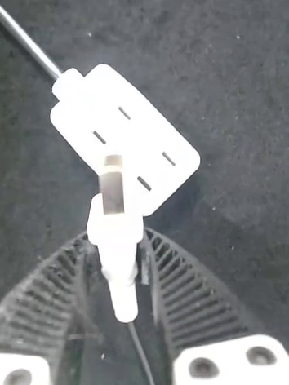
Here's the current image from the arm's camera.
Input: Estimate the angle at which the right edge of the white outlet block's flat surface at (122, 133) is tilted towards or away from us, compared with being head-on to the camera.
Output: towards by 5°
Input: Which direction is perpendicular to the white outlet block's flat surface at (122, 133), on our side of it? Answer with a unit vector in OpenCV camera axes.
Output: (-0.03, 0.04, -1.00)
